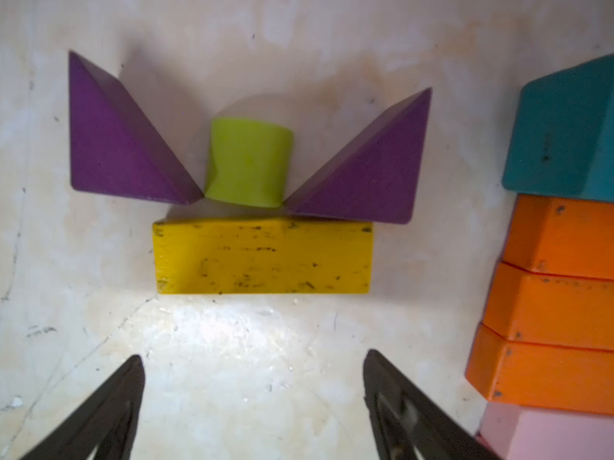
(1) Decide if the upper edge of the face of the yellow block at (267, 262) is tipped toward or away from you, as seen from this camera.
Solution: Toward me.
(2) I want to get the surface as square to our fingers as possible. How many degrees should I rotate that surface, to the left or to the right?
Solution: Turn it 3° to the right.
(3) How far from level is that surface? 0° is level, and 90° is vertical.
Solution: 2°.
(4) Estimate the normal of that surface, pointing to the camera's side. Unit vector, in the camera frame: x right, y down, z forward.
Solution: x=0.17, y=0.18, z=-0.97
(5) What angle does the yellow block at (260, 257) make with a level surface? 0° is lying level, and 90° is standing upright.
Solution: 2°.
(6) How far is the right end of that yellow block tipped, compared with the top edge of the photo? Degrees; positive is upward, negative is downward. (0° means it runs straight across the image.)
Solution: -1
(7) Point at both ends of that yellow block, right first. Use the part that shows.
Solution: (373, 258) and (151, 256)
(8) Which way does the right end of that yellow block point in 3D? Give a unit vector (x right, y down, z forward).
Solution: x=0.99, y=0.00, z=0.17
